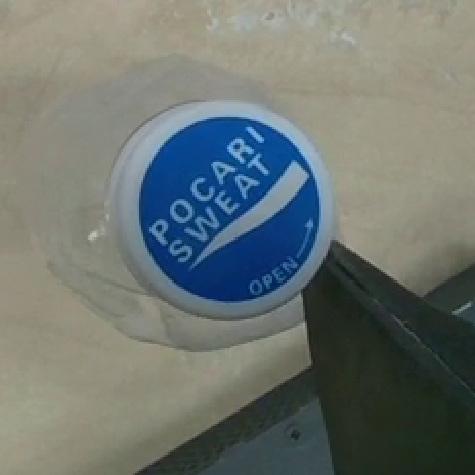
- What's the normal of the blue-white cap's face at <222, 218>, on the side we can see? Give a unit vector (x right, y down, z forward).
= [0.13, 0.09, -0.99]
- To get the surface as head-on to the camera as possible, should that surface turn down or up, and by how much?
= turn it 4 degrees up
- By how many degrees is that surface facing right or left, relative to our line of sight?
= 7 degrees right
